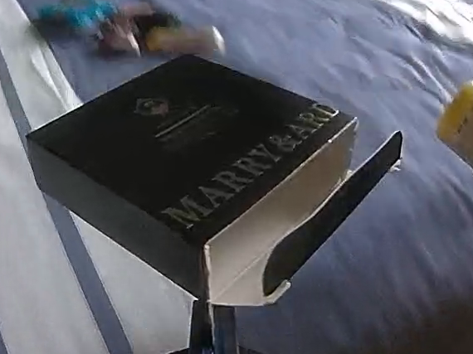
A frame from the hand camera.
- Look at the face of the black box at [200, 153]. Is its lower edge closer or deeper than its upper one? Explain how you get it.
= Normal (right, down, forward): (-0.03, -0.76, -0.64)
Result: Closer.
